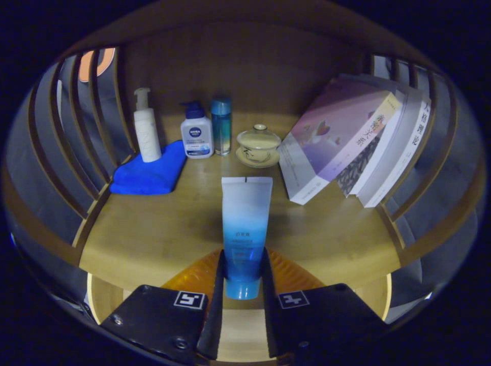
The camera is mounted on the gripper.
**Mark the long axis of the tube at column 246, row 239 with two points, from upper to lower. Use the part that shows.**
column 251, row 176 and column 240, row 300

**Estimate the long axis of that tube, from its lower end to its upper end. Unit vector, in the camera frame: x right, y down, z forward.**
(0.07, -1.00, -0.03)

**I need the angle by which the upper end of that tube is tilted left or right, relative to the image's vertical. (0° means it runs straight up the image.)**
5° right

